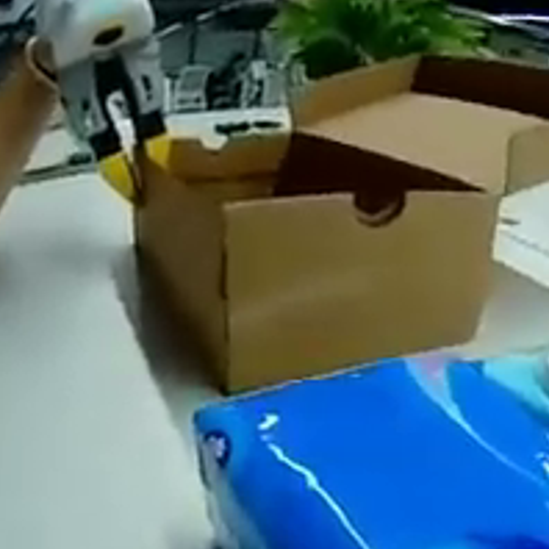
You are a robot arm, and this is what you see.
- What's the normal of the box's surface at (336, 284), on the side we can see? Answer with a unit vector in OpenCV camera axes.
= [0.35, 0.32, -0.88]
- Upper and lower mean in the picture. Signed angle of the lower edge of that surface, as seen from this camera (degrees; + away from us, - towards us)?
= 22
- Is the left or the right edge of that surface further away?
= the right edge
